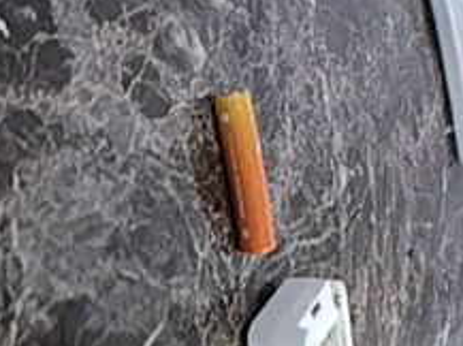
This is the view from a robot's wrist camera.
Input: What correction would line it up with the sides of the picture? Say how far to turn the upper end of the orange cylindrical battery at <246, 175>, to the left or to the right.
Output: Turn it to the right by 10°.
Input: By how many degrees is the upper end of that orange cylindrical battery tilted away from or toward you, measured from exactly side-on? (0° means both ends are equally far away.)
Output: Toward me by 9°.
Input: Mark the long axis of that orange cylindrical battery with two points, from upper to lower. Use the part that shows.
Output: <230, 95> and <259, 256>
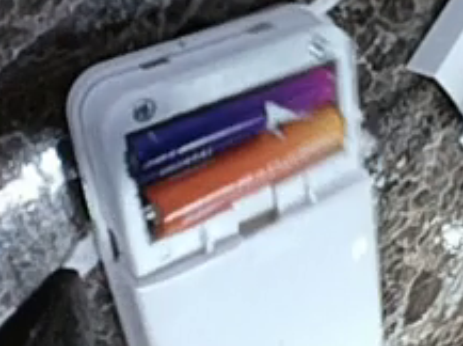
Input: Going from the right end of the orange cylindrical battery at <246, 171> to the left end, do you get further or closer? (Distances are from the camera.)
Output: Closer.
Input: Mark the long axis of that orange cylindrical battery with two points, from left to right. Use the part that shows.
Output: <146, 218> and <344, 121>
